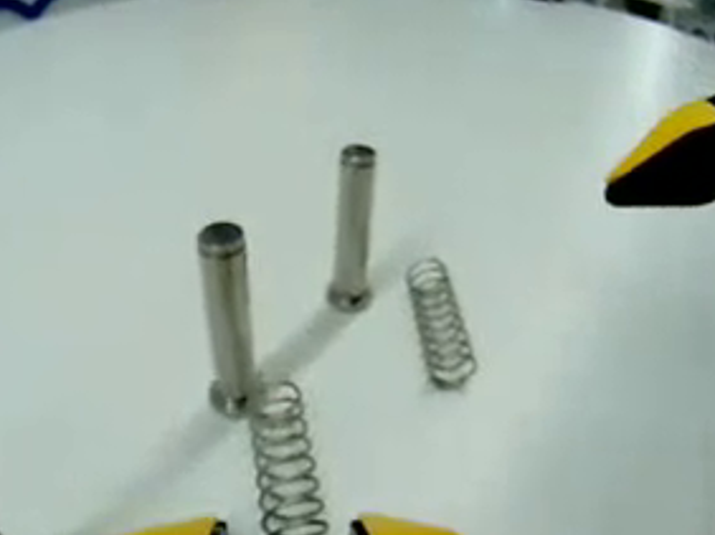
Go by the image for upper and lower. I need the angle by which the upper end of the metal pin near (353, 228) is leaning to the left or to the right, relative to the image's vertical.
Right by 4 deg
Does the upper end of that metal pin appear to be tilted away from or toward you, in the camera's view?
Toward
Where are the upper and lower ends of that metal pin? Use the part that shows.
(359, 145) and (346, 311)
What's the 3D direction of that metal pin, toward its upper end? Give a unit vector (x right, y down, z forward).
x=0.07, y=-0.80, z=-0.60
